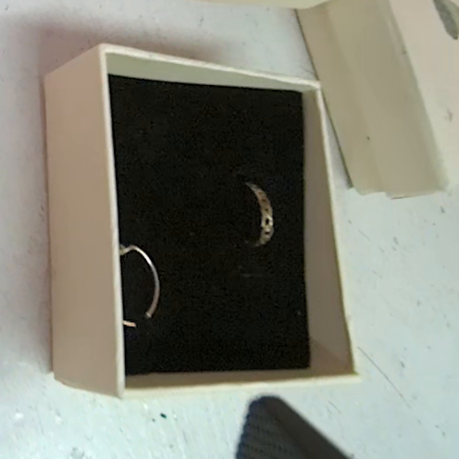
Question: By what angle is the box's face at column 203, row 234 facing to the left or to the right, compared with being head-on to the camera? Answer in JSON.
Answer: {"direction": "right", "degrees": 37}

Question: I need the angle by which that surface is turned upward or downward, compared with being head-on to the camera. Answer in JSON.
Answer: {"direction": "up", "degrees": 3}

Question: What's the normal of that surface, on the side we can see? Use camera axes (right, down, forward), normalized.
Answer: x=0.63, y=-0.05, z=-0.77

